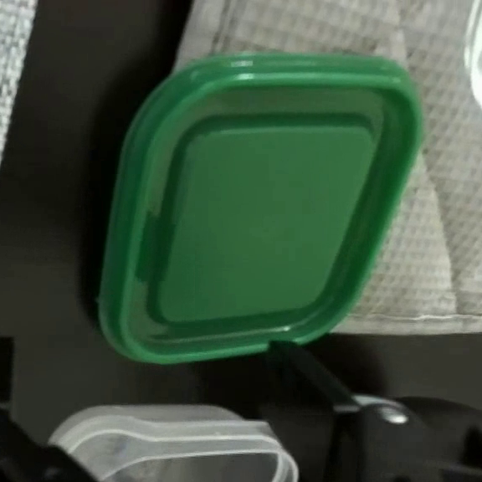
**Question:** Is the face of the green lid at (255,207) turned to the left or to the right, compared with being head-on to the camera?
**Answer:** Right.

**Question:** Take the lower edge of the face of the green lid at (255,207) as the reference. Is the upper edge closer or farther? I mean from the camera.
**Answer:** Closer.

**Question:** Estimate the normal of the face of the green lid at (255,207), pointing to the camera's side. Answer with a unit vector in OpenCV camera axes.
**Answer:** [0.56, 0.39, -0.73]

